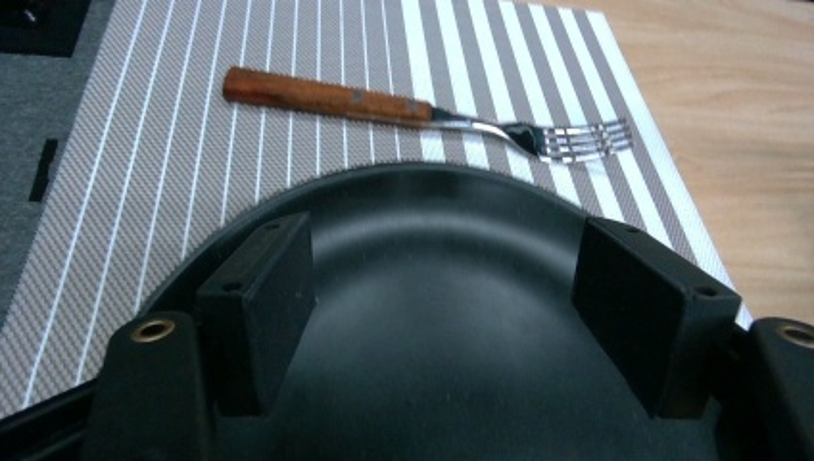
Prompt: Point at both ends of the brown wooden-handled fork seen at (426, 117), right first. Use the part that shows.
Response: (627, 156) and (223, 79)

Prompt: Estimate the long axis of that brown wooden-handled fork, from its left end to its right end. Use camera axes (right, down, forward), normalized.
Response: (0.97, 0.13, 0.21)

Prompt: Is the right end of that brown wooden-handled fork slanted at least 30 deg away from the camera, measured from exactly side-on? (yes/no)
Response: No.

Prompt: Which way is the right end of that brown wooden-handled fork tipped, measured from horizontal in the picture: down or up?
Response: Down.

